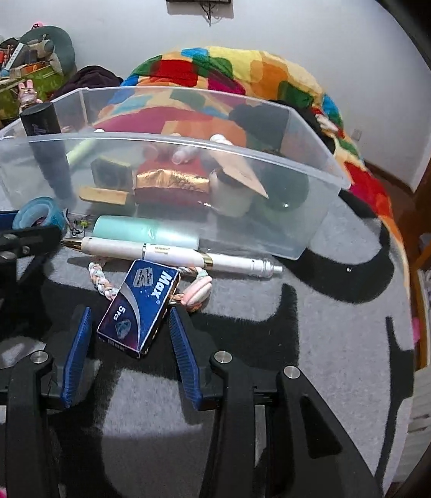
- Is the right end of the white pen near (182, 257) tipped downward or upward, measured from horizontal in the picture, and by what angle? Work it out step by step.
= Ends: right (282, 271); left (80, 244)
Result: 8 degrees down.
